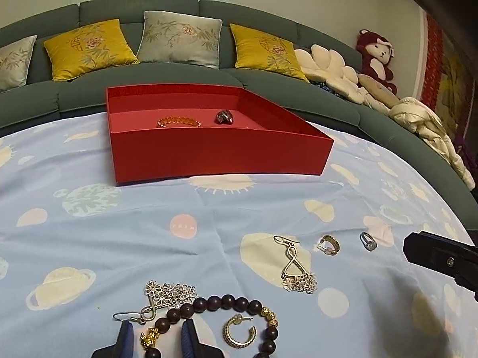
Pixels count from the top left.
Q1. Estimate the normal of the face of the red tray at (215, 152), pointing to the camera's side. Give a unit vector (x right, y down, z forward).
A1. [0.42, 0.53, -0.74]

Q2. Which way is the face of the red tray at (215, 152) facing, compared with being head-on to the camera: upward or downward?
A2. downward

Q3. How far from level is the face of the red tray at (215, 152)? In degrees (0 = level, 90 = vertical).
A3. 90 deg

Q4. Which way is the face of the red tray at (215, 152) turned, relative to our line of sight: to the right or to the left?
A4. to the right

